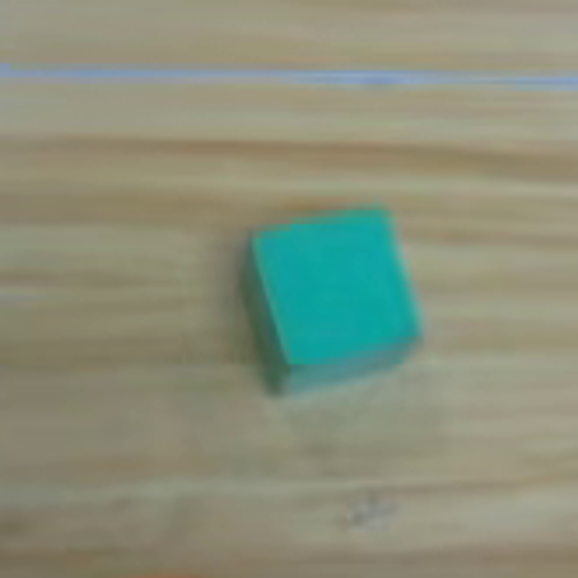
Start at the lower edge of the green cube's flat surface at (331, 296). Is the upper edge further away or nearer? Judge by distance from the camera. further away
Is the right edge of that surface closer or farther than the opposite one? farther
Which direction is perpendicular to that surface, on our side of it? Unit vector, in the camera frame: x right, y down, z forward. (0.12, -0.29, -0.95)
